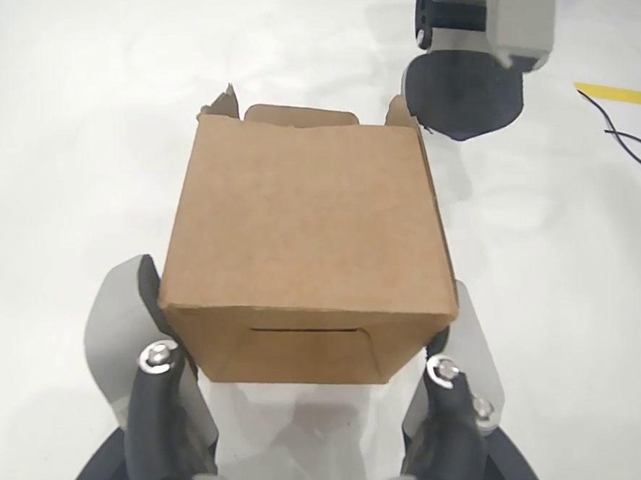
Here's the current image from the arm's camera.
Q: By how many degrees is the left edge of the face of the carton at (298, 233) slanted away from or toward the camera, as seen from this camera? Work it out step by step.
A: Normal (right, down, forward): [0.07, -0.58, -0.81]
Result: Toward by 1 degree.
